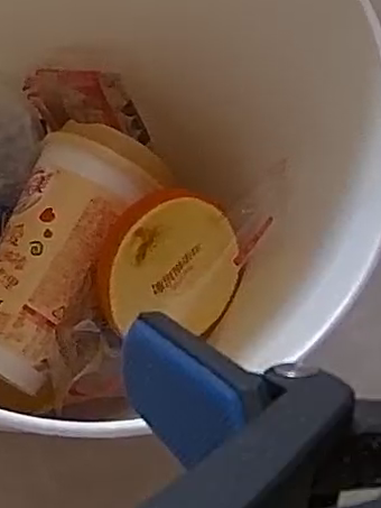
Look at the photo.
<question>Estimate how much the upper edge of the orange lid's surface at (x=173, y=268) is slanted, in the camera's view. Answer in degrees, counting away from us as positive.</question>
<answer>-4</answer>
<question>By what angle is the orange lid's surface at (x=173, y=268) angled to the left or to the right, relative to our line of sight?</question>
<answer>to the right by 15°</answer>
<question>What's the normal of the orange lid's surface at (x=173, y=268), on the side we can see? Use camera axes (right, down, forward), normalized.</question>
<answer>(0.27, 0.04, -0.96)</answer>
